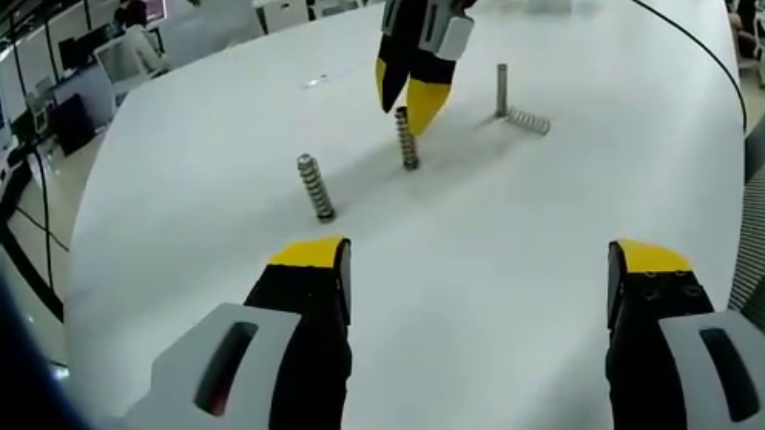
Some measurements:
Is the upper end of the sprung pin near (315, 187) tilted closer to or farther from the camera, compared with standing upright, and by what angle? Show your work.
Ends: upper (303, 154); lower (329, 219)
Axis, lower to upper (right, down, forward): x=-0.20, y=-0.70, z=-0.69
Up: x=-0.22, y=-0.69, z=-0.69
Result: 0°
